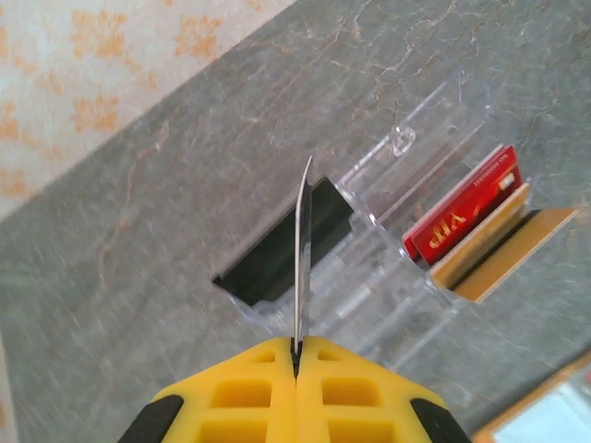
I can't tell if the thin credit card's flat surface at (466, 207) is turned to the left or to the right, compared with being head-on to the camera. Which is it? Right.
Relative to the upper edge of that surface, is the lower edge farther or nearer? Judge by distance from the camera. Farther.
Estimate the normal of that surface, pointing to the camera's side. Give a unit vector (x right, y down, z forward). [0.41, 0.48, -0.78]
